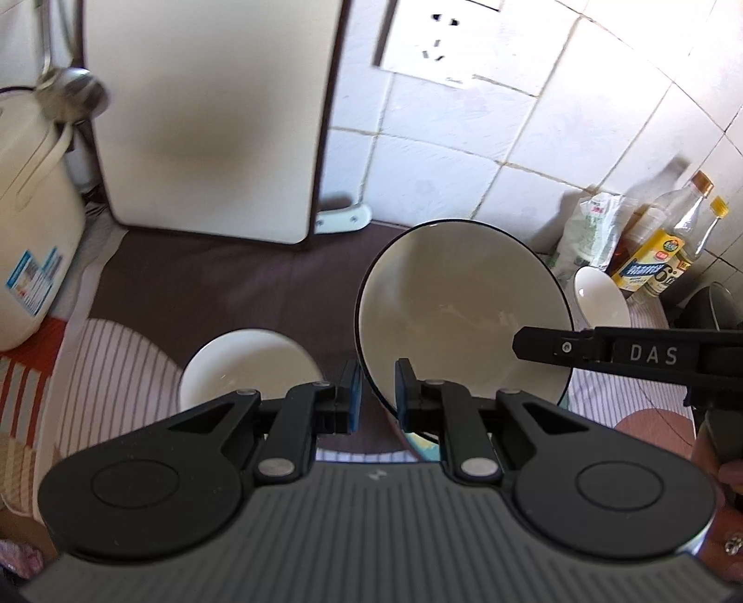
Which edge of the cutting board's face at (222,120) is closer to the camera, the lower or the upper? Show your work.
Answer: Normal (right, down, forward): (-0.01, 0.77, -0.64)
Result: The upper edge
